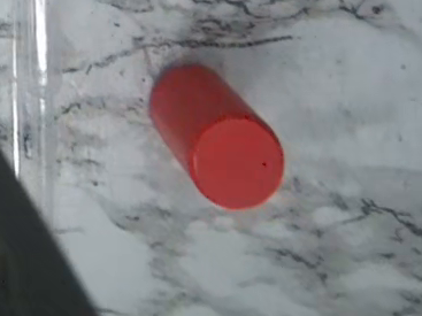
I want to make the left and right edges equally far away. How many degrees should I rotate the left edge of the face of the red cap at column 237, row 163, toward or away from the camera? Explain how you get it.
Normal (right, down, forward): [0.31, 0.46, -0.83]
Result: turn it away from the camera by 22°
